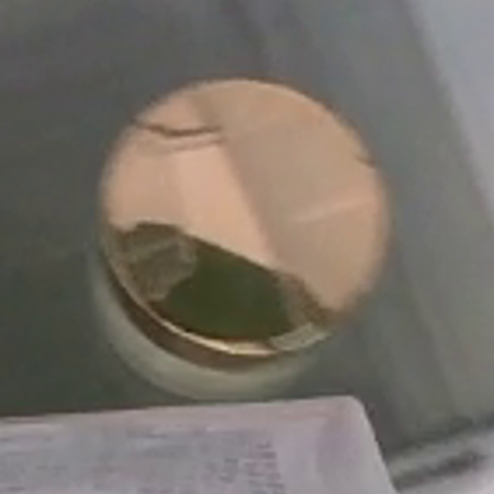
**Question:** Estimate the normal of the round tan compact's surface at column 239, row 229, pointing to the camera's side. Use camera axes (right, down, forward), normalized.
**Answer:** [0.07, -0.28, -0.96]

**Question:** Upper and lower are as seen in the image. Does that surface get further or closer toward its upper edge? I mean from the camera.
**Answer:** Further.

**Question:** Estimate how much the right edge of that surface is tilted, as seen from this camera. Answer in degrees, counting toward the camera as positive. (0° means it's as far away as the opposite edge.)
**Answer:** -4

